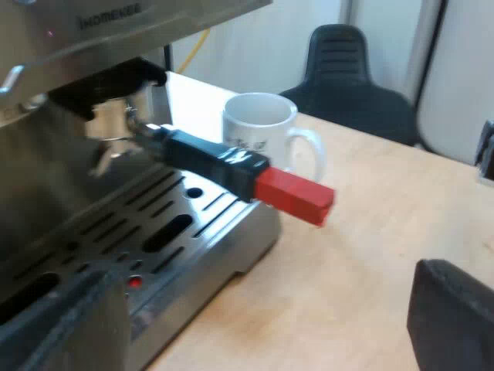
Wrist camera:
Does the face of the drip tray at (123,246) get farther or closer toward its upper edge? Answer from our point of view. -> farther
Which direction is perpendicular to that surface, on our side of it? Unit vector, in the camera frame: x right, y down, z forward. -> (0.02, -0.81, -0.58)
